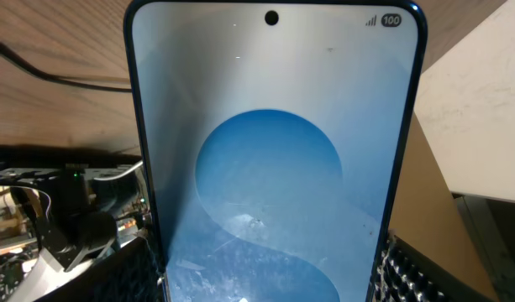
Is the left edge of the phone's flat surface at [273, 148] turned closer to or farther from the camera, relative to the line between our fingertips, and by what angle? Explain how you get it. Normal (right, down, forward): (-0.09, 0.33, -0.94)
Line between the fingertips: (1.00, 0.01, -0.05)
Result: farther from the camera by 2 degrees
